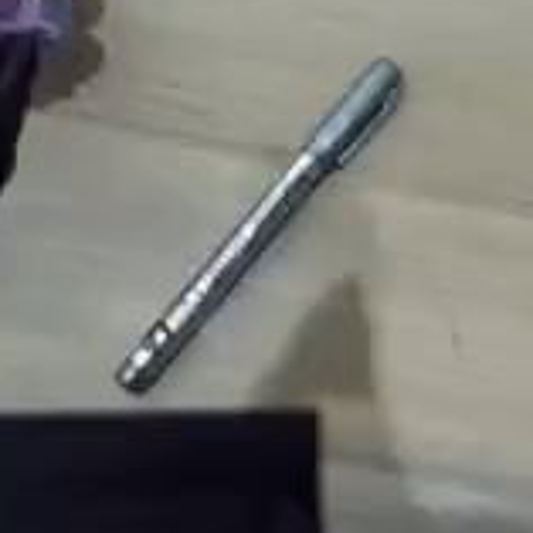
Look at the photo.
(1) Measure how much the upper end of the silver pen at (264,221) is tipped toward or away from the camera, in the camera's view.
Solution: away from the camera by 5°
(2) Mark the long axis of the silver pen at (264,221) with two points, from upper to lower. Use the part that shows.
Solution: (397,67) and (124,386)
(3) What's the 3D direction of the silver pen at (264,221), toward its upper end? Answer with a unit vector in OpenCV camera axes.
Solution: (0.66, -0.75, 0.05)
